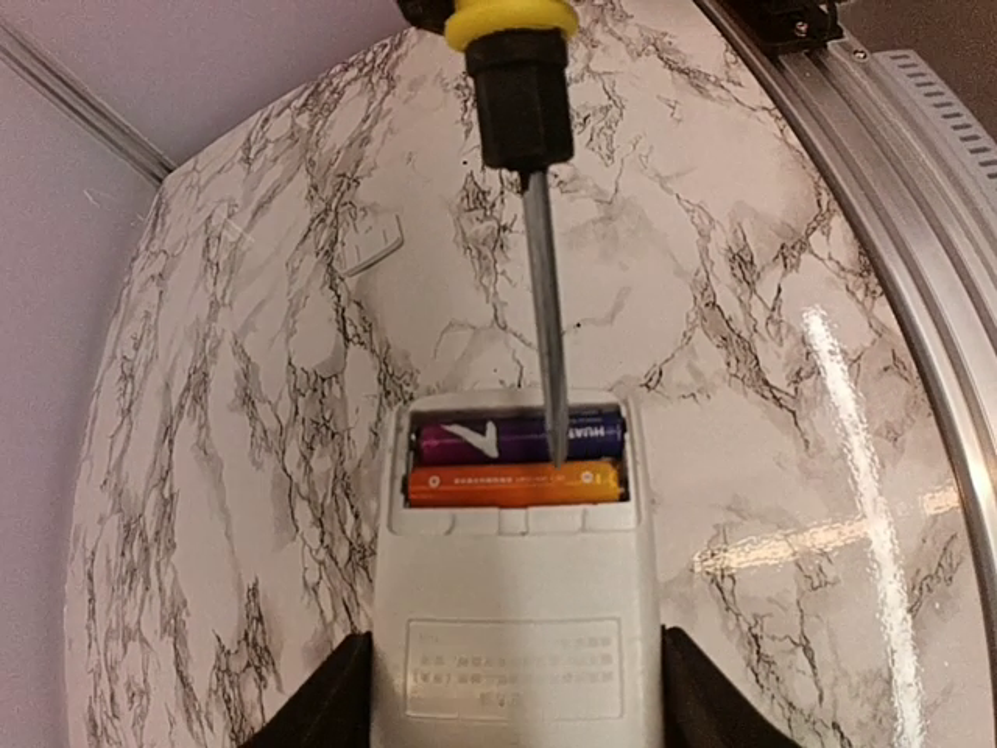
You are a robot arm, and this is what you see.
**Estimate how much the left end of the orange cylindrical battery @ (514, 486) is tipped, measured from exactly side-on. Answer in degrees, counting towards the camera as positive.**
-6

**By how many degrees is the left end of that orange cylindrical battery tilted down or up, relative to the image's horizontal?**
2° down

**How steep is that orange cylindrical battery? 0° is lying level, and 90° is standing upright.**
15°

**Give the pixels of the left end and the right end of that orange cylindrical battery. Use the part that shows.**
(408, 487) and (620, 481)

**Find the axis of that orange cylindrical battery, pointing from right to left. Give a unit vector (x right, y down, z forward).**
x=-0.99, y=0.05, z=0.12

